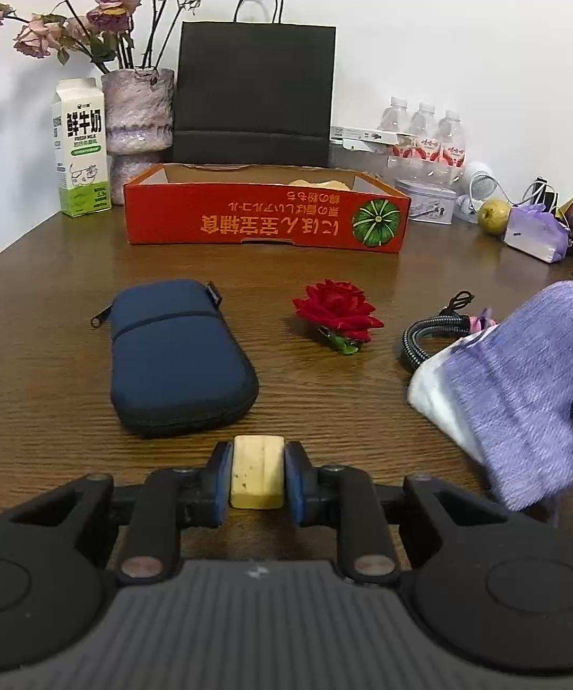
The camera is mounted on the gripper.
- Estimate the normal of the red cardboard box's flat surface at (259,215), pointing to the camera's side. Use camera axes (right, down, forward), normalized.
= x=0.10, y=0.57, z=-0.82
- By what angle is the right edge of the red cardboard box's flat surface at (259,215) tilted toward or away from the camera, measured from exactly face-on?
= away from the camera by 3 deg
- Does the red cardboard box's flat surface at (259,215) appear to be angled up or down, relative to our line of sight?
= down
